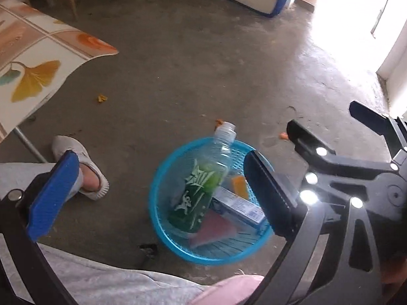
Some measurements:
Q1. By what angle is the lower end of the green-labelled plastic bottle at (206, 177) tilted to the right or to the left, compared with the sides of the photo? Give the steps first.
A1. Ends: lower (180, 230); upper (228, 122)
Result: To the left by 24 degrees

